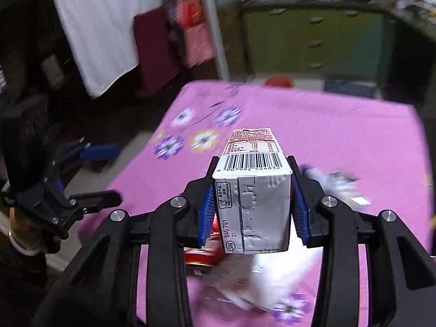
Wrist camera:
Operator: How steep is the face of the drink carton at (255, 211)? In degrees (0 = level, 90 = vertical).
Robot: 55°.
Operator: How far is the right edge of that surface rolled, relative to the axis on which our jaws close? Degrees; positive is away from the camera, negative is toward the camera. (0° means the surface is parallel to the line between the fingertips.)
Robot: -2
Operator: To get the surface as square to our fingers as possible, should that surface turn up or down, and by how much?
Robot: Turn it down by 10°.
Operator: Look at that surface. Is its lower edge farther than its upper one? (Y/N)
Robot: Y
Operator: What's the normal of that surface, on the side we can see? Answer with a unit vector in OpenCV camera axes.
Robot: [-0.19, 0.31, -0.93]
